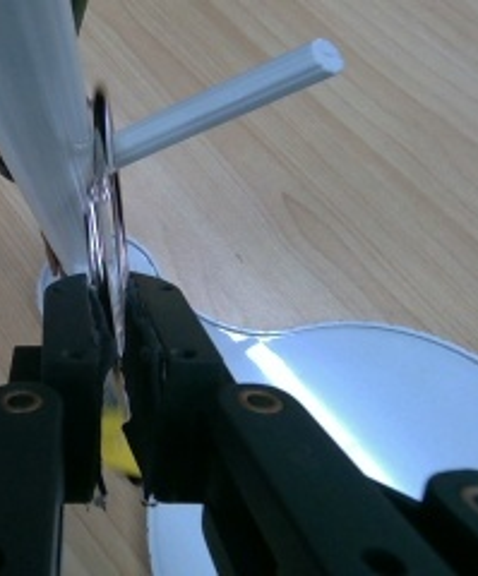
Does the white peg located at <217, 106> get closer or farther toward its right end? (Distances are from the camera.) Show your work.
Ends: right <340, 51>; left <111, 153>
Axis, left to right (right, down, forward): [0.91, -0.20, -0.37]
Result: Closer.
